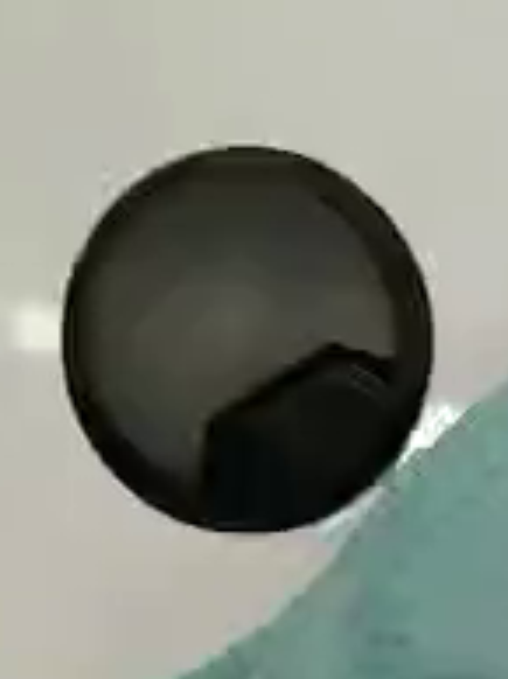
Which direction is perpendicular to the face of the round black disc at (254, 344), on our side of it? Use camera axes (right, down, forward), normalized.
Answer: [-0.31, -0.32, -0.90]
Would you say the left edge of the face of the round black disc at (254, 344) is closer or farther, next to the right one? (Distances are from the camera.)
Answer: Farther
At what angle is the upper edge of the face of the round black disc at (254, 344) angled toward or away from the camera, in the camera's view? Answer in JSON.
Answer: {"direction": "away", "degrees": 19}
